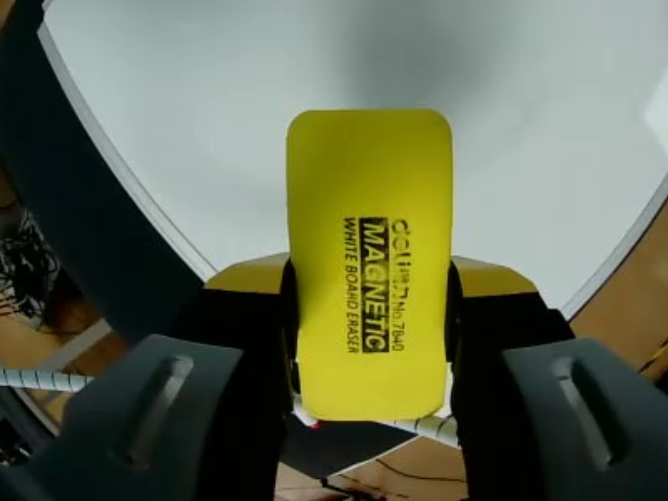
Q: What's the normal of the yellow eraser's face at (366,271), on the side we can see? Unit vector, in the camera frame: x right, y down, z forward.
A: x=-0.07, y=0.22, z=-0.97
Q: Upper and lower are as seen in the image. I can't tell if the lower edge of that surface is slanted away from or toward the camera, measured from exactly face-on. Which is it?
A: away
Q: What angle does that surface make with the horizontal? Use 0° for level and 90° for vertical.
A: 10°
